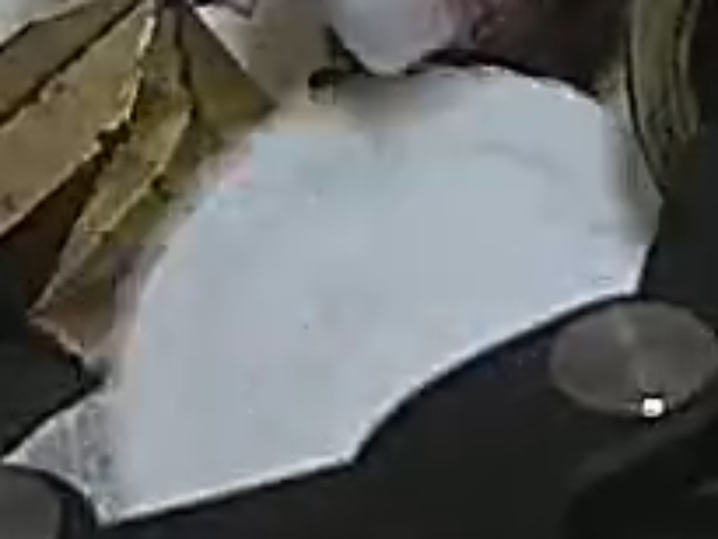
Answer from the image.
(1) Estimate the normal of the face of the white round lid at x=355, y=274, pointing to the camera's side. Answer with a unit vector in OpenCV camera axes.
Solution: (-0.44, -0.36, -0.82)
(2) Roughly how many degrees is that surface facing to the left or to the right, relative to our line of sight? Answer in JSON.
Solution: {"direction": "left", "degrees": 28}
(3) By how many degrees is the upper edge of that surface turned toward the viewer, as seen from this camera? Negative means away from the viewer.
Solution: -24
